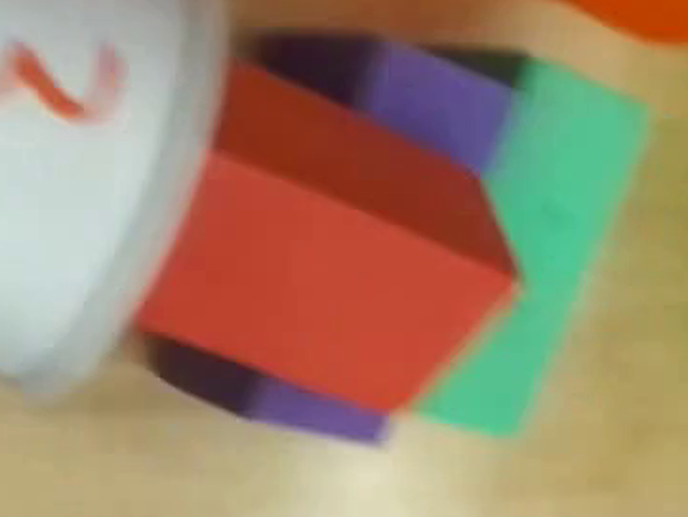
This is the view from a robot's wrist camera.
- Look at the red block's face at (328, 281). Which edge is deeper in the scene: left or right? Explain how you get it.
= Normal (right, down, forward): [0.36, 0.55, -0.76]
Result: the right edge
